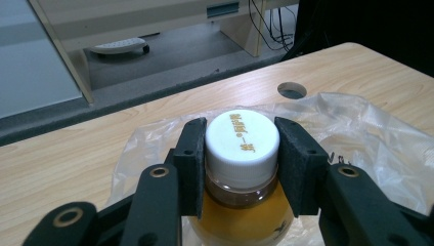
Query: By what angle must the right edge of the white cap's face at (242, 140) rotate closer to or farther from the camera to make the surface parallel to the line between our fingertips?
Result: 0 degrees
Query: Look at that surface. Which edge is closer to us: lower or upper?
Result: lower
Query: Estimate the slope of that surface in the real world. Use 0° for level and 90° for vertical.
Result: 7 degrees
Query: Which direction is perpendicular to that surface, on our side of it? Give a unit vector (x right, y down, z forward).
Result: (-0.01, -0.79, -0.62)
